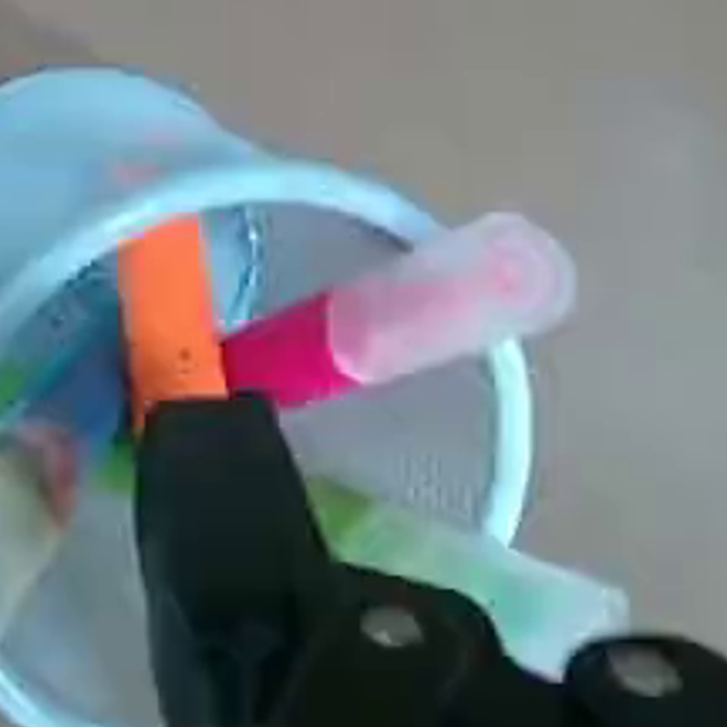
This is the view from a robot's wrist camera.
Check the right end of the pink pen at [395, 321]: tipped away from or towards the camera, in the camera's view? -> towards the camera
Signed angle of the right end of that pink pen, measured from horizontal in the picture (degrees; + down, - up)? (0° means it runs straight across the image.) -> -24
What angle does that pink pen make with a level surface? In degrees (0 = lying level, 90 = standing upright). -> 43 degrees
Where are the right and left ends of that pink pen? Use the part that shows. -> [562, 245] and [233, 394]
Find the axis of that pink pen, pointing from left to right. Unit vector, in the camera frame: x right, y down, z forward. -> x=0.73, y=-0.33, z=-0.60
